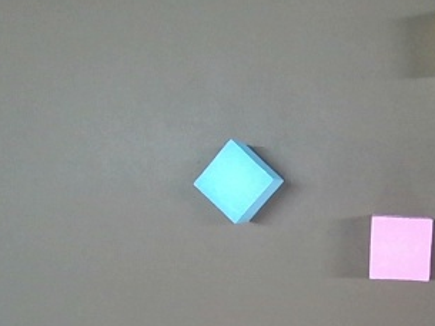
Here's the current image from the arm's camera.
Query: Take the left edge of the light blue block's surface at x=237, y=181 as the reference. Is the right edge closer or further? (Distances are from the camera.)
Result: closer
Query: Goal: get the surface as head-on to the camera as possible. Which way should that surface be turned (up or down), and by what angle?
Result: turn it down by 1°
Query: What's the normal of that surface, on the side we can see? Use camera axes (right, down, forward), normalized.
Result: [-0.27, -0.04, -0.96]
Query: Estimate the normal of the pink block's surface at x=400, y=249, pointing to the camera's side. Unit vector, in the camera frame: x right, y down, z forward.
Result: [-0.27, -0.05, -0.96]
